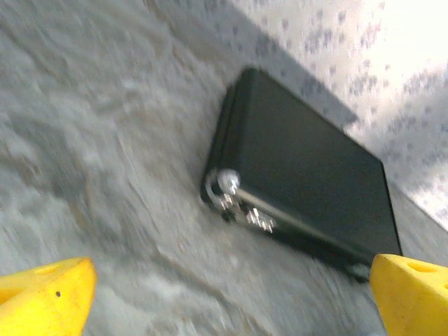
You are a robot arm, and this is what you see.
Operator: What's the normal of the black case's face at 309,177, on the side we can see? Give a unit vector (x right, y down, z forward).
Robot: (0.54, -0.42, -0.73)
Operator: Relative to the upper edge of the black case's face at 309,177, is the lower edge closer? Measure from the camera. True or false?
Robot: True
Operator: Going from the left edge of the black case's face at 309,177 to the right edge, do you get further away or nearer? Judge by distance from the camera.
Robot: Further away
